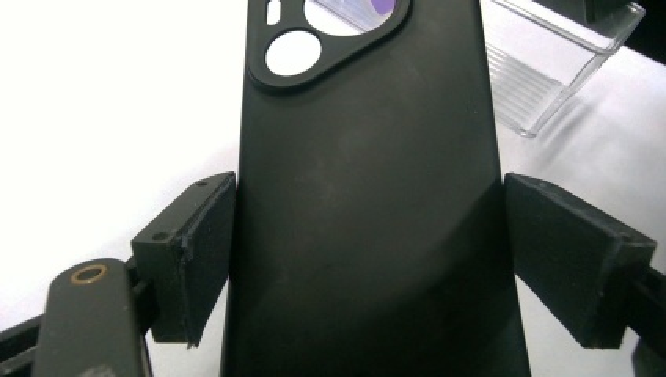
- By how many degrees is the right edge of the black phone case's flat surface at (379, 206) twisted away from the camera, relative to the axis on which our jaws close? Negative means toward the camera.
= -2
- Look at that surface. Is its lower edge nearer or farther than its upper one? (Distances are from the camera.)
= Nearer.
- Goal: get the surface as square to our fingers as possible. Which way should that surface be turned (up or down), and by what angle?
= Turn it down by 32 deg.
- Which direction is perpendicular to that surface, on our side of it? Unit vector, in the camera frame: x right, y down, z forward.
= (-0.04, -0.24, -0.97)
